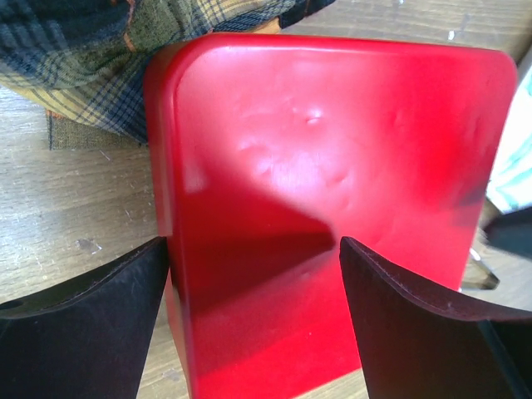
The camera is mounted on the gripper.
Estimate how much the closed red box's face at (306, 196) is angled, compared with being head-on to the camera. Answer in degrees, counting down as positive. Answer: 22
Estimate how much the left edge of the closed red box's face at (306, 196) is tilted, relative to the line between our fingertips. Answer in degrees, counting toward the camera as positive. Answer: 24
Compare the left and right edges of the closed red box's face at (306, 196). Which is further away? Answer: Right.
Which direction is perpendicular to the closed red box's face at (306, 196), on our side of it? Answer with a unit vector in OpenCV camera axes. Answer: x=0.40, y=0.33, z=-0.85
